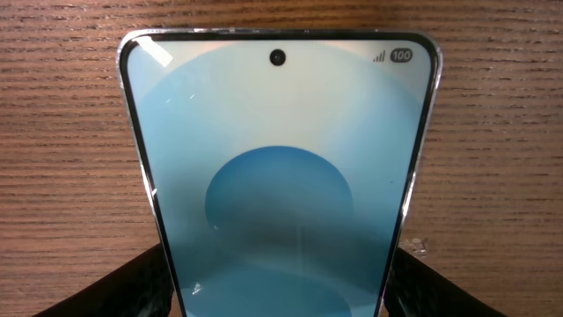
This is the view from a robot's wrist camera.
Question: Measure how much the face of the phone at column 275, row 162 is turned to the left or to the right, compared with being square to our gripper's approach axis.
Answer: 0 deg

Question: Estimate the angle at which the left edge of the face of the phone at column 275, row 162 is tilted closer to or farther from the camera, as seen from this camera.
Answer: farther from the camera by 1 deg

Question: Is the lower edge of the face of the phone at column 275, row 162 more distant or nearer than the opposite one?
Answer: more distant

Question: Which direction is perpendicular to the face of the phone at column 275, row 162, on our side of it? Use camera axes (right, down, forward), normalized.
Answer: [0.00, 0.44, -0.90]

